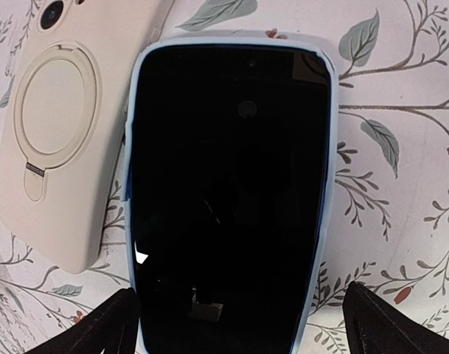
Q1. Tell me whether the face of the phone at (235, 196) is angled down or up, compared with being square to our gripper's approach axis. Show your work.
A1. Normal (right, down, forward): [-0.11, 0.14, -0.98]
Fingers: [0.04, -0.43, 0.90]
Result: up

